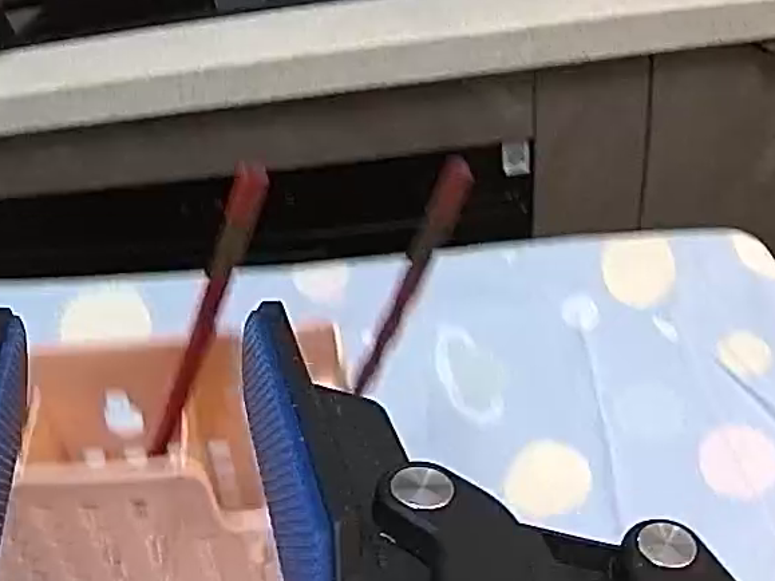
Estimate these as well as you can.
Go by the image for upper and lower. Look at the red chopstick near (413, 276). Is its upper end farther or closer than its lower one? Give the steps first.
Ends: upper (467, 158); lower (355, 391)
Axis, lower to upper (right, down, forward): x=0.41, y=-0.85, z=-0.34
Result: Closer

